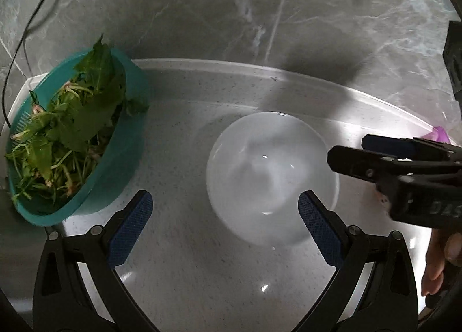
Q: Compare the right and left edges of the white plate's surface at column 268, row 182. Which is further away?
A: right
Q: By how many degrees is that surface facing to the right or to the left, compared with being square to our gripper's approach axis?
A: 5° right
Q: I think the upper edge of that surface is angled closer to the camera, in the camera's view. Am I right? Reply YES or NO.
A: NO
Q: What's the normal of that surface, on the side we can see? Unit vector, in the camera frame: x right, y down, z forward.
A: (0.10, -0.32, -0.94)
